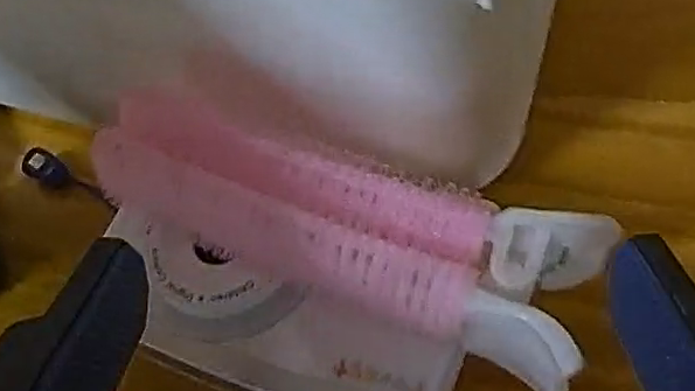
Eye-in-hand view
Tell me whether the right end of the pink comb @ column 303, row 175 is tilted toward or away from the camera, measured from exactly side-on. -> toward
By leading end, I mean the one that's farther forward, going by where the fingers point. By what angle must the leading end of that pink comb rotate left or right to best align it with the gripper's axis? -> turn it 68° right
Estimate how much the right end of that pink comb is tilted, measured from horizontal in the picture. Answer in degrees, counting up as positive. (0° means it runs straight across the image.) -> -21
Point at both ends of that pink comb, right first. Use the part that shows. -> column 488, row 244 and column 121, row 99
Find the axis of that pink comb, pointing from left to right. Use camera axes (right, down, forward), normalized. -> x=0.89, y=0.34, z=-0.29
